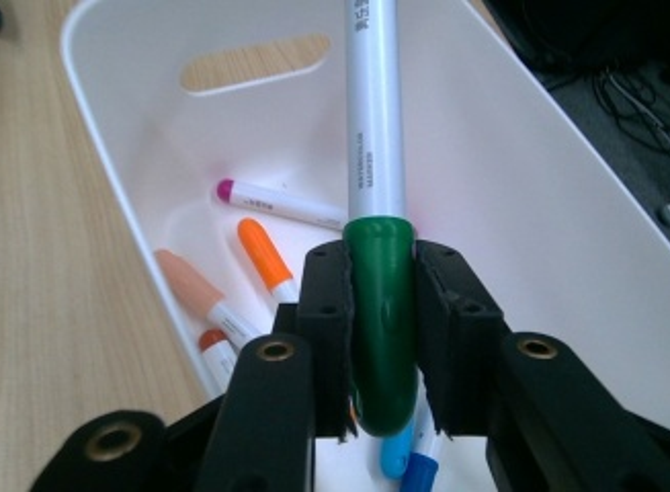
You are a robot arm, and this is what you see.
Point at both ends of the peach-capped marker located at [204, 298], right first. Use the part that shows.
[251, 343] and [155, 252]

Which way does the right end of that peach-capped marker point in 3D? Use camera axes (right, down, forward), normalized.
(0.71, 0.70, 0.06)

